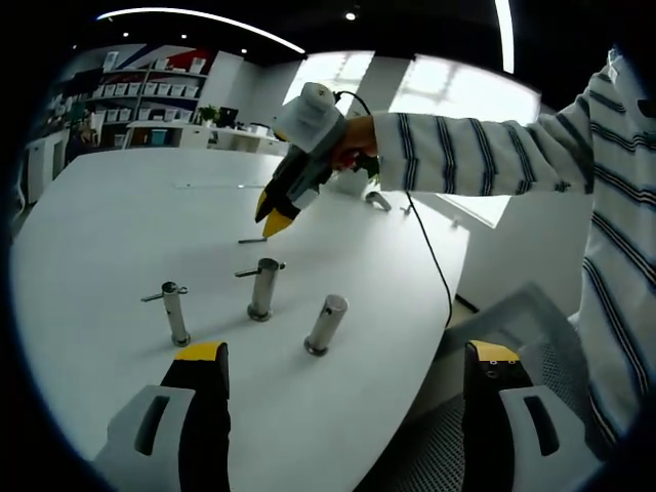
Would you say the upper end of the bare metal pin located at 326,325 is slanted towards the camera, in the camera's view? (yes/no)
yes
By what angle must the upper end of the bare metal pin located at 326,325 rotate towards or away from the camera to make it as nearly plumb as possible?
turn it towards the camera by 1°
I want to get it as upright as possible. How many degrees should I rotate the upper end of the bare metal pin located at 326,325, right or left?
0°
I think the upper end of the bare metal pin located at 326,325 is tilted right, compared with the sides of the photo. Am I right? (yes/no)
yes
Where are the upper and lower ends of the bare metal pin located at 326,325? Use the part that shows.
341,296 and 311,353
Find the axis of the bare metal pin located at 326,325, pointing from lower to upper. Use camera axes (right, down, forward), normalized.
(0.34, -0.84, -0.42)
